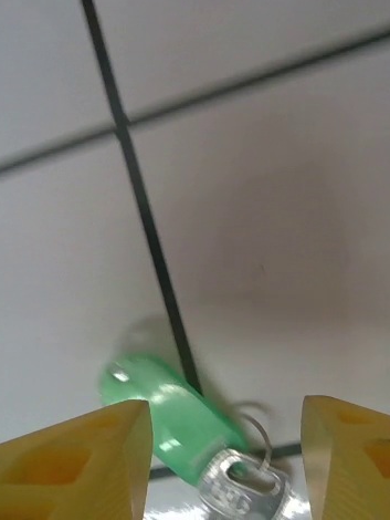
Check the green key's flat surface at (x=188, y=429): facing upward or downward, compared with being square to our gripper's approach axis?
Up

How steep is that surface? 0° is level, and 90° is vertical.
4 degrees

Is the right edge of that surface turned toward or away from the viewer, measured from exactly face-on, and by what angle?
Toward by 12 degrees

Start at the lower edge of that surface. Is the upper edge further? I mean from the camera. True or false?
False

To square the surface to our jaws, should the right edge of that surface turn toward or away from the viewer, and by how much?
Turn it away from the viewer by 7 degrees

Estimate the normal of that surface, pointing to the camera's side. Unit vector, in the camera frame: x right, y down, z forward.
x=-0.17, y=0.10, z=-0.98

